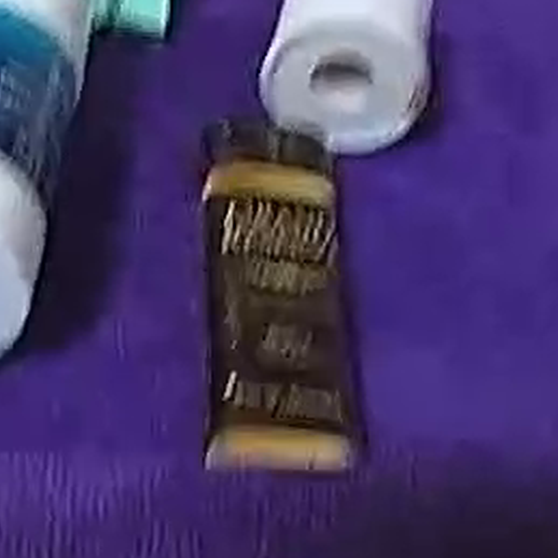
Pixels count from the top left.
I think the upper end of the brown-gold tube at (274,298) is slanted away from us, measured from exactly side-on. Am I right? yep
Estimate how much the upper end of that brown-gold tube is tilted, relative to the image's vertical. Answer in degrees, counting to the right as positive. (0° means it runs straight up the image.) -5
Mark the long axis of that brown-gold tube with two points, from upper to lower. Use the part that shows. (260,119) and (289,477)
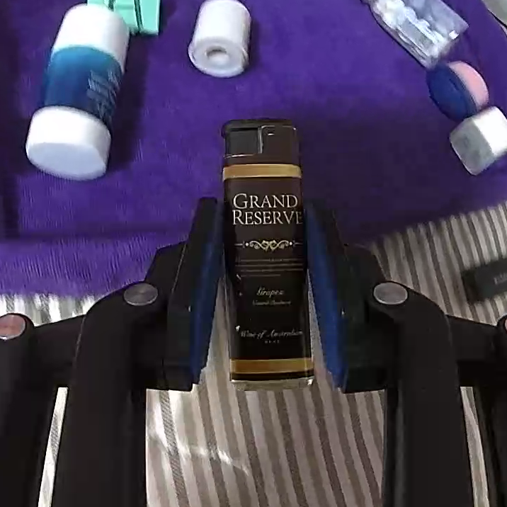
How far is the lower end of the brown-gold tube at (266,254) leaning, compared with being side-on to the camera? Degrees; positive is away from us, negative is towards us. -5
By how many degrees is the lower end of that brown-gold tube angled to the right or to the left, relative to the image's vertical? 1 degree right
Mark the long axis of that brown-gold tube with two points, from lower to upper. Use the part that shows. (269,388) and (263,119)
